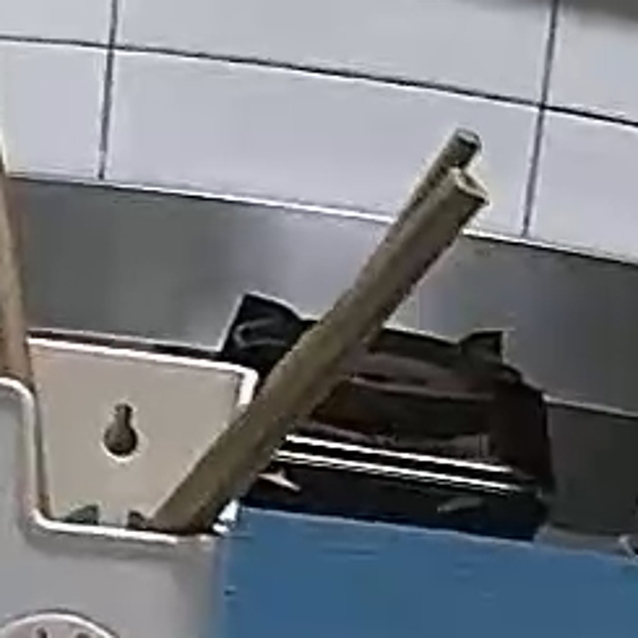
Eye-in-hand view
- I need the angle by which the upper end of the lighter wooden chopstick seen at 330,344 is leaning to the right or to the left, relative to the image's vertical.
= Right by 40°.
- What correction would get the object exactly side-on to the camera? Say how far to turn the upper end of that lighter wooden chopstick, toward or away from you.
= Turn it away from me by 28°.
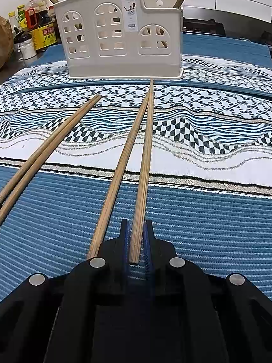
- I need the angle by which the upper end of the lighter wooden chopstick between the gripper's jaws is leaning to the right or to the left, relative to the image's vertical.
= Right by 6°.
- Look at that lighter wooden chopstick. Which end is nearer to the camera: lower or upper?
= Lower.
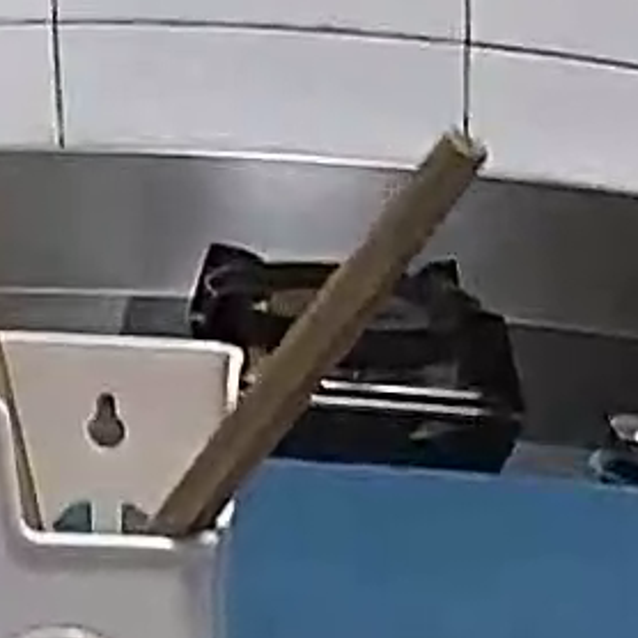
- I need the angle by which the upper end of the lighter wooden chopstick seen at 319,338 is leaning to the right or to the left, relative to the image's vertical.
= Right by 37°.
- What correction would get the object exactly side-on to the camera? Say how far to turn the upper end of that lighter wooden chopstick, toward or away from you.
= Turn it away from me by 30°.
